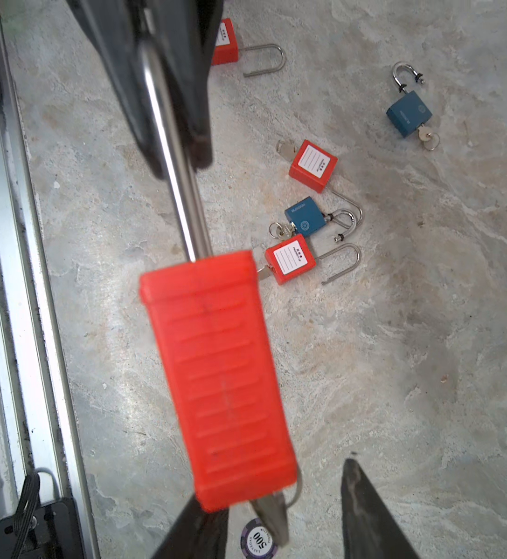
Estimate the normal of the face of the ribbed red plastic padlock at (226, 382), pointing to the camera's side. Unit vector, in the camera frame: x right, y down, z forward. [0.11, 0.05, -0.99]
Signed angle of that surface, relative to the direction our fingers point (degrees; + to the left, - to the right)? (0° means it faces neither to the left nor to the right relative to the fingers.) -11
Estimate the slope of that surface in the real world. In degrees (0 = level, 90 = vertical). 15 degrees
